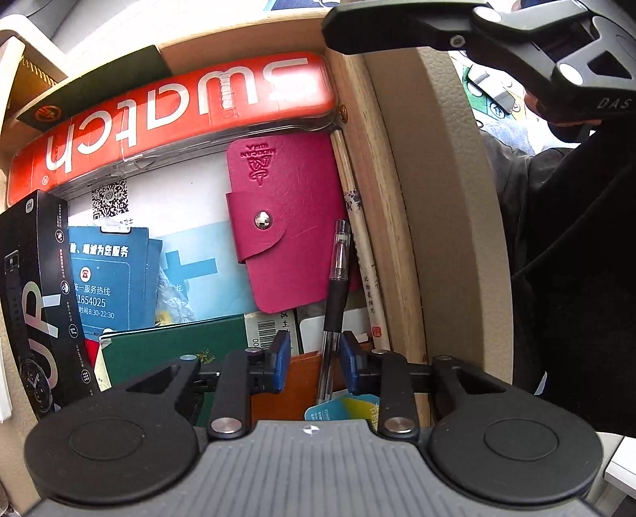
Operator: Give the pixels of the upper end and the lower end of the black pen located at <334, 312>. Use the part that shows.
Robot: <346, 220> and <321, 404>
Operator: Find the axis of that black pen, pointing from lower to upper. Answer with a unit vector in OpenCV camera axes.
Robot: (0.13, -0.99, 0.11)
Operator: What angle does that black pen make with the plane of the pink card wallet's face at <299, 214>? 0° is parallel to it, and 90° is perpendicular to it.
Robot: 0°
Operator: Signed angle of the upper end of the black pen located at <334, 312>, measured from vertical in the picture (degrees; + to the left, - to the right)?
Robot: -8
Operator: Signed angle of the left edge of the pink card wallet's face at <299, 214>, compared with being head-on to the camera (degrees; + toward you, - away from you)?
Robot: 15
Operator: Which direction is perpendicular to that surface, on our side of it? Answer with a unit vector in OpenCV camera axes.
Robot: (0.31, -0.06, -0.95)
